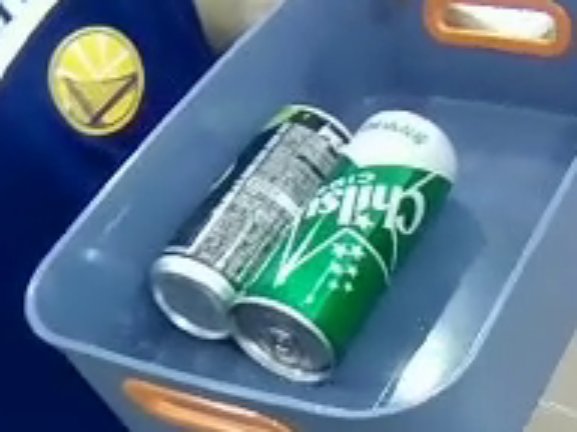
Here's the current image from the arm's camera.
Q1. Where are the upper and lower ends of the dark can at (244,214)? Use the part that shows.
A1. (326,112) and (166,319)

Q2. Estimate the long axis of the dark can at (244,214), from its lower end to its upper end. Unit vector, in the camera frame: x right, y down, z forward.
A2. (0.50, -0.69, 0.53)

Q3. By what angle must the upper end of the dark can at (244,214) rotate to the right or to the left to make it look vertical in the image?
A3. turn it left by 38°

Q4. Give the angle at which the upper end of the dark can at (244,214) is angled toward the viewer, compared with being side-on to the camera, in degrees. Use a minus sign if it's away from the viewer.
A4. -31

